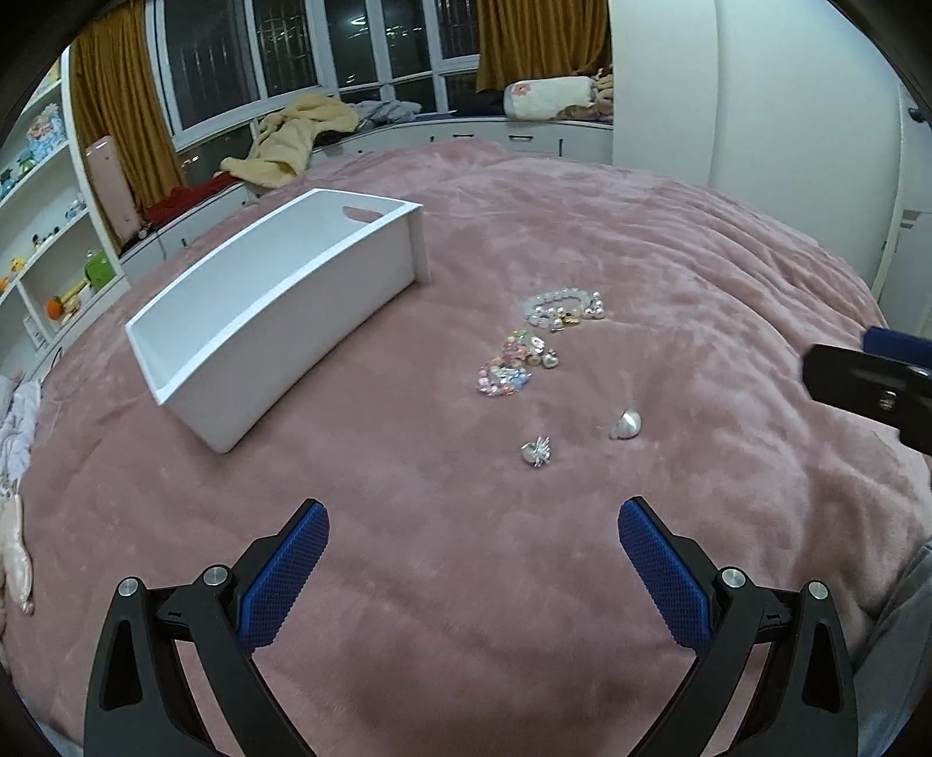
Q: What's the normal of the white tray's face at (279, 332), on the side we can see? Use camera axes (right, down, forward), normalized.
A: x=0.82, y=0.49, z=-0.30
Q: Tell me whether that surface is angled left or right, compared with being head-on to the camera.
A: Right.
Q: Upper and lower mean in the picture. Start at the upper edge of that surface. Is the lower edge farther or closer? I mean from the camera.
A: Farther.
